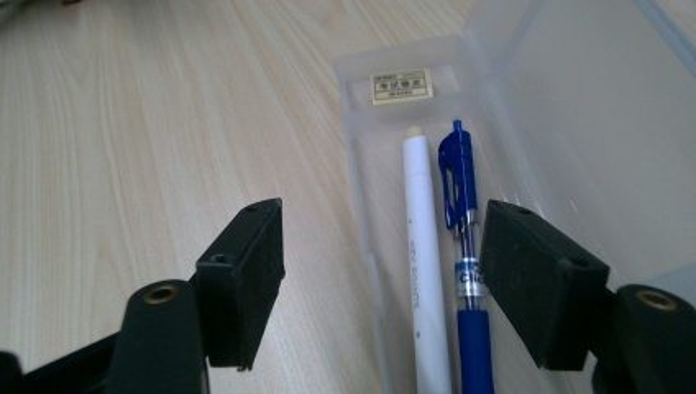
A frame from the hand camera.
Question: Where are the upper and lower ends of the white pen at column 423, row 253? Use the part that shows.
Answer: column 413, row 128 and column 435, row 393

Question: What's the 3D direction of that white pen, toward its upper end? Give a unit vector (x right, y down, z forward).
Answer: [0.01, -0.91, 0.42]

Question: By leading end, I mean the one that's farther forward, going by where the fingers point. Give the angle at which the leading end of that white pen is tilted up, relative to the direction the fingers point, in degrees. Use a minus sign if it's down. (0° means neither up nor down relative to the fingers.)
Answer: 47

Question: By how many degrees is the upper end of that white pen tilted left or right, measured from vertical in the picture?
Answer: Left by 5°

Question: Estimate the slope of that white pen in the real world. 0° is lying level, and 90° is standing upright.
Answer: 2°

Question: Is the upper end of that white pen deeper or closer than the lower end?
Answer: Deeper

